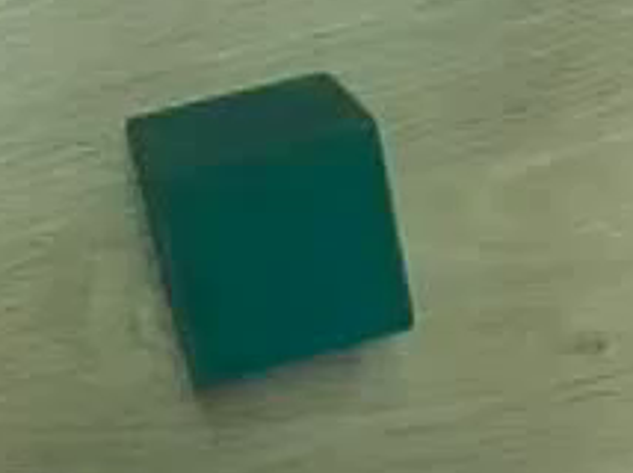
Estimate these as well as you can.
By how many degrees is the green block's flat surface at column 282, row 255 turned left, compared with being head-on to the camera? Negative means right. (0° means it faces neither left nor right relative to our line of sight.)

-13

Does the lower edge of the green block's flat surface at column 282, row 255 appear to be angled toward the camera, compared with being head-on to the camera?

no

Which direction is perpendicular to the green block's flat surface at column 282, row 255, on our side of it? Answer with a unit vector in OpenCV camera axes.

[0.22, 0.34, -0.91]

